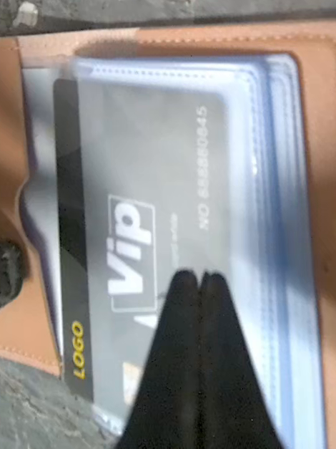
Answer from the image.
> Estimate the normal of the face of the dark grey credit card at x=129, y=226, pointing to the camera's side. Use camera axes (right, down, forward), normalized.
x=-0.59, y=0.36, z=-0.72
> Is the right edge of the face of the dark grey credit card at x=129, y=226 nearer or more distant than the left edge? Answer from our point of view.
Nearer.
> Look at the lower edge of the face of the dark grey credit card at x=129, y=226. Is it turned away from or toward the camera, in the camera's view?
Away.
